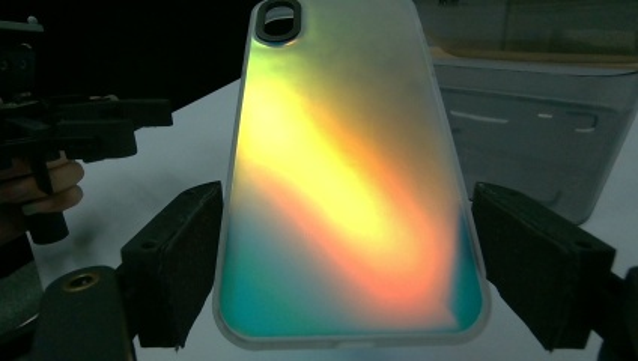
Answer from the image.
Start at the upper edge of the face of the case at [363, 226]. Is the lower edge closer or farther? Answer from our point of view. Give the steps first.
Normal (right, down, forward): x=-0.09, y=-0.38, z=-0.92
Result: Closer
